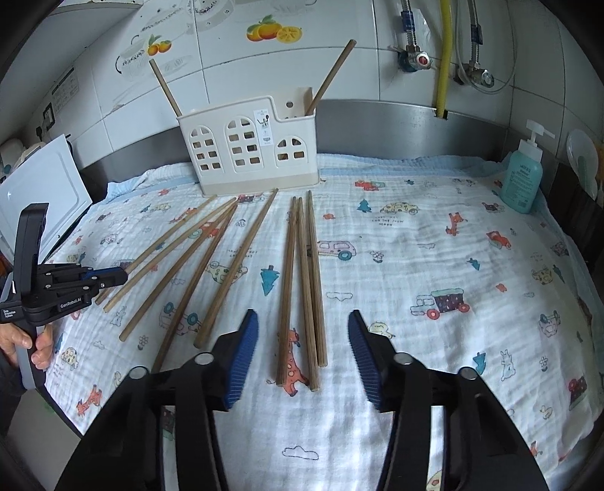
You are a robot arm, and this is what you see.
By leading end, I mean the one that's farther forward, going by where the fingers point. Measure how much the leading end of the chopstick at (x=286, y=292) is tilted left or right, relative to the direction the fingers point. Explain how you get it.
Ends: upper (x=294, y=196); lower (x=280, y=386)
Axis, lower to upper (right, down, forward): [0.02, -0.68, 0.74]
Fingers: [-0.01, -0.21, 0.98]
Result: 1° right.
